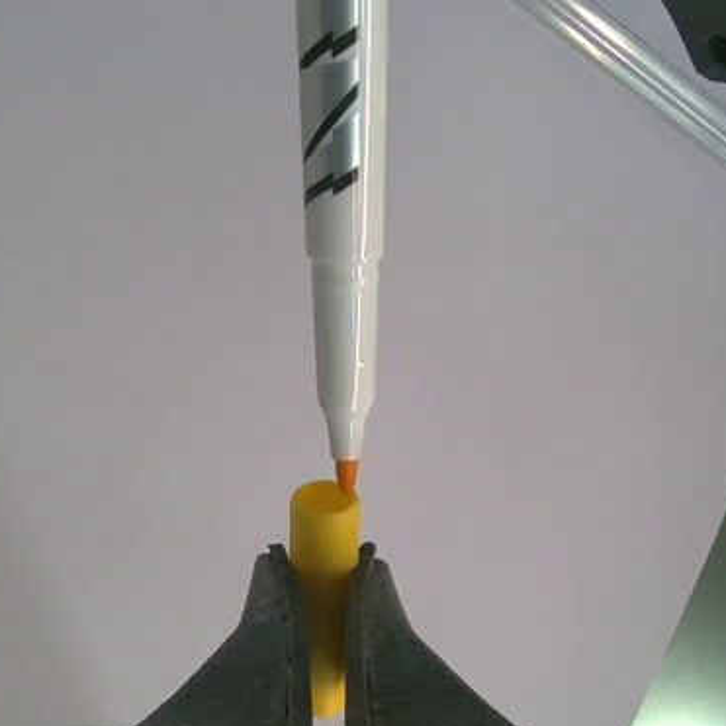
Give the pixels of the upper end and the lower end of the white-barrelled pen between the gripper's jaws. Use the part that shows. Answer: (343,0) and (345,490)
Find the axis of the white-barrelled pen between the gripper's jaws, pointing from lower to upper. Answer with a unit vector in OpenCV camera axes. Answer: x=0.01, y=-0.89, z=-0.46
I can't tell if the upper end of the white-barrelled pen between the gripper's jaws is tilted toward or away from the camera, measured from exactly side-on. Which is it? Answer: Toward the camera.
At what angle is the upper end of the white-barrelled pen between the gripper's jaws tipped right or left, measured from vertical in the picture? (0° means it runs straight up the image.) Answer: 0 degrees.
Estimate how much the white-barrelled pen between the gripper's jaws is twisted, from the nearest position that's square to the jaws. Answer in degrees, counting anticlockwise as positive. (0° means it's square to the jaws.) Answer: 1
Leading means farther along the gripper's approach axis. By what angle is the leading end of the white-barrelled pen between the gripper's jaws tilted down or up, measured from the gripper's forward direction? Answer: Up by 74 degrees.
